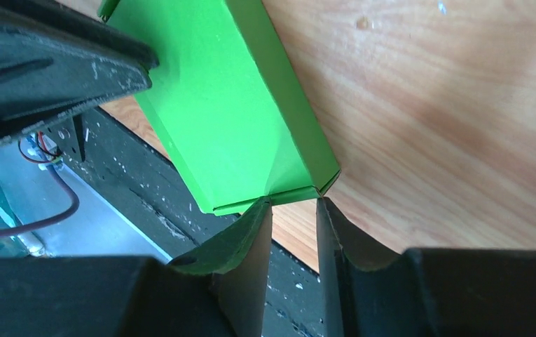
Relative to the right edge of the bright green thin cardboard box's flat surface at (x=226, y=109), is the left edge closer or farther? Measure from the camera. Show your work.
Normal (right, down, forward): x=-0.57, y=0.45, z=-0.69
Result: Farther
